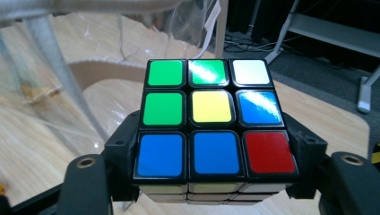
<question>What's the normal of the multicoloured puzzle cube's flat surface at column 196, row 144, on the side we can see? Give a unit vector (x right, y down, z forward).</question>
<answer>x=0.00, y=-0.53, z=-0.85</answer>
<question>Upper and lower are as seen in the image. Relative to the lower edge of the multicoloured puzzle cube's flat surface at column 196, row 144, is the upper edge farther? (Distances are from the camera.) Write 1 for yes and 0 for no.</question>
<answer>1</answer>
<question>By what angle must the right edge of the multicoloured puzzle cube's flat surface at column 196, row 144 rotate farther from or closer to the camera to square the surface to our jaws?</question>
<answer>0 deg</answer>
